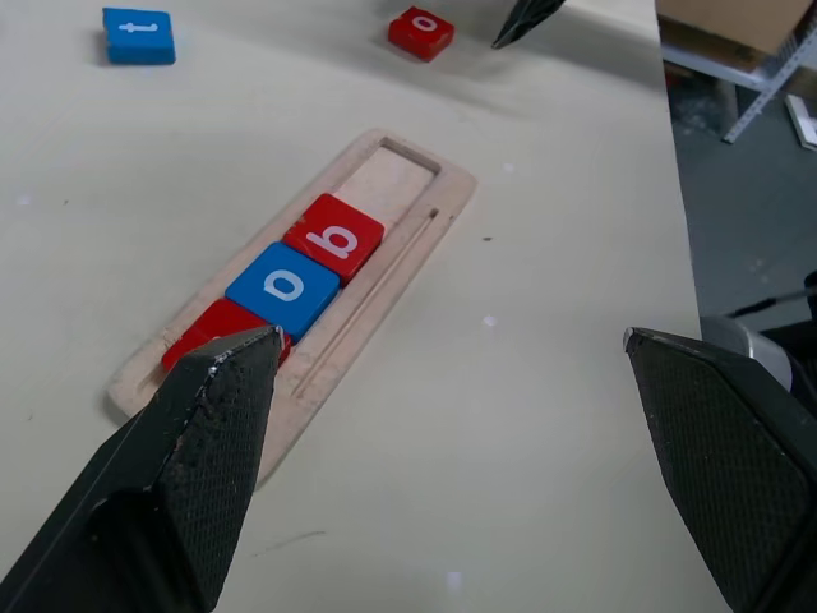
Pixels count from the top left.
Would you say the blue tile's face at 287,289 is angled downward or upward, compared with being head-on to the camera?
Up.
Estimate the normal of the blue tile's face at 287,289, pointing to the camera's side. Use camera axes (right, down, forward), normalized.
(0.21, -0.52, -0.82)
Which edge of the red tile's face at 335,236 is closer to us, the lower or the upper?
Lower.
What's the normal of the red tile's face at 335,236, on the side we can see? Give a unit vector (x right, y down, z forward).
(0.21, -0.47, -0.86)
